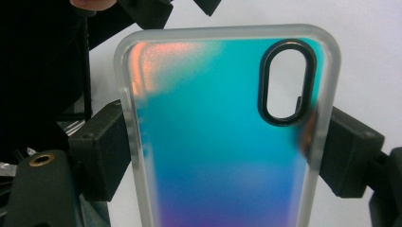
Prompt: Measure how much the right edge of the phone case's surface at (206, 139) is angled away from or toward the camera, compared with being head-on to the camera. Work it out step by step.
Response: Normal (right, down, forward): (-0.09, 0.40, -0.91)
Result: 5 degrees toward the camera

